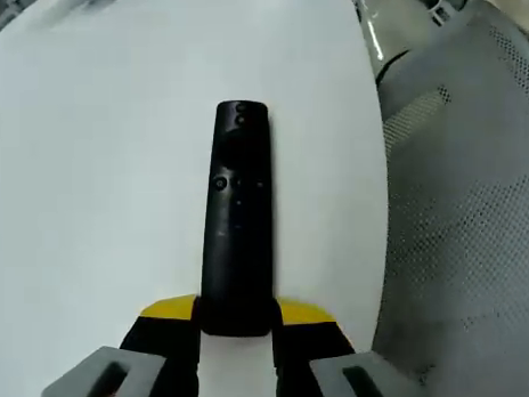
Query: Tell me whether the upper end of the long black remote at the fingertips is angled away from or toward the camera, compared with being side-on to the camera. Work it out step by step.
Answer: Ends: upper [245, 101]; lower [234, 336]
Axis, lower to upper (right, down, forward): [0.01, -0.96, 0.27]
Result: away
